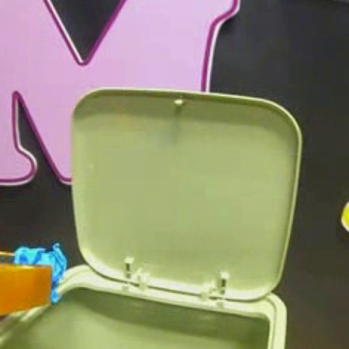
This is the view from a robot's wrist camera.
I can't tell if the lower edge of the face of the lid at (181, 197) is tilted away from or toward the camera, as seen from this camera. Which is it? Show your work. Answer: Normal (right, down, forward): [-0.30, 0.30, -0.91]
Result: Away from the camera
